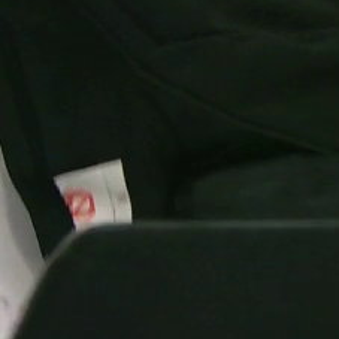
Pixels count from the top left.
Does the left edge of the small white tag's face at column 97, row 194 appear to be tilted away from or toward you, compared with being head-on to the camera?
Toward.
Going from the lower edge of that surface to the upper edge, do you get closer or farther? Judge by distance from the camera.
Closer.
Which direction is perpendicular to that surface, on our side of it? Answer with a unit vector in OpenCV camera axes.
(0.24, 0.18, -0.95)
